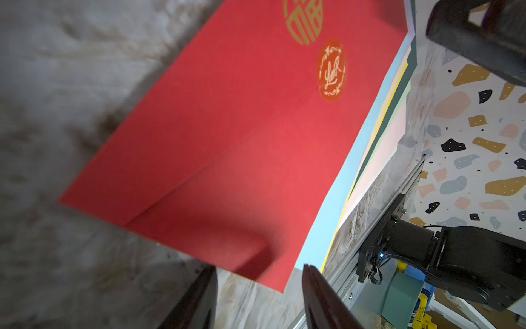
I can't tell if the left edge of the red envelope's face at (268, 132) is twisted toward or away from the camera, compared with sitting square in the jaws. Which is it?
Toward.
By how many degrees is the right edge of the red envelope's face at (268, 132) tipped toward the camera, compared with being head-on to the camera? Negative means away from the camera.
-40
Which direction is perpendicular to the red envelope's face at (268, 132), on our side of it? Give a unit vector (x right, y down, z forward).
x=0.62, y=0.14, z=-0.77
